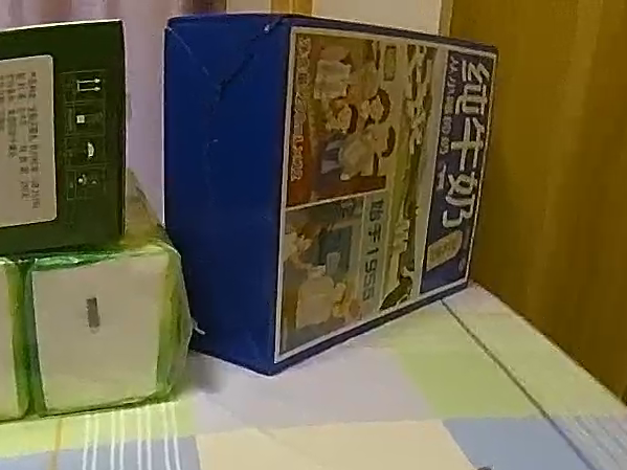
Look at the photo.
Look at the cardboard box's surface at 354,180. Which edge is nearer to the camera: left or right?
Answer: left
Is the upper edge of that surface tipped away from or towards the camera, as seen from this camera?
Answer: towards
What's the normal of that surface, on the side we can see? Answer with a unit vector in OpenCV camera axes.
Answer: x=0.80, y=0.19, z=-0.56
